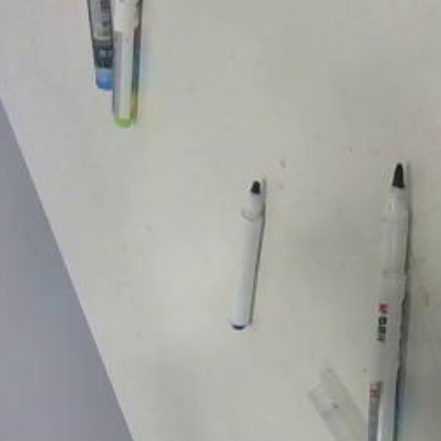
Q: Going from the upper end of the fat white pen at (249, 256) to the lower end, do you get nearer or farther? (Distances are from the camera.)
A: farther
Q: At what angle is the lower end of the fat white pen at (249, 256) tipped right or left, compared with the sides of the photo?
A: 7 degrees left
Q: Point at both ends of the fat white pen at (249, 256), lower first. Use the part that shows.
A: (241, 329) and (258, 181)
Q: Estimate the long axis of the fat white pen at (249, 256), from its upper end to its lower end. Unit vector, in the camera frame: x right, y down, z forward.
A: x=-0.08, y=0.76, z=0.64
